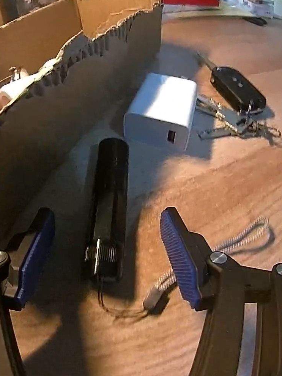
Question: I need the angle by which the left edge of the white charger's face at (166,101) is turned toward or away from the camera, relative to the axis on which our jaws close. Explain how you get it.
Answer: Normal (right, down, forward): (0.06, -0.51, -0.86)
Line between the fingertips: (0.99, -0.01, 0.15)
Result: 4 degrees away from the camera

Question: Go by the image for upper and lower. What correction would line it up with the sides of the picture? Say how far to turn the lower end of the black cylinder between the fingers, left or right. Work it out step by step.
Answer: Ends: lower (101,281); upper (113,138)
Result: turn it 5 degrees right

